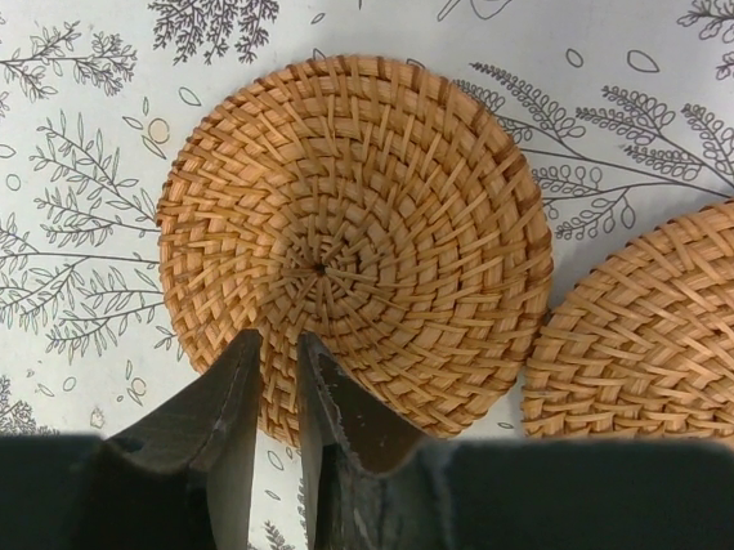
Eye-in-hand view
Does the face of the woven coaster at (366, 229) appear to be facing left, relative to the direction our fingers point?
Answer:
yep
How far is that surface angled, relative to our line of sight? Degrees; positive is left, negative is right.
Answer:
14
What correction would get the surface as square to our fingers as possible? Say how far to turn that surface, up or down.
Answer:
turn it down by 39°
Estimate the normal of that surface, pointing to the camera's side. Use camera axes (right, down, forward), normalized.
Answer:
(-0.24, 0.18, -0.96)
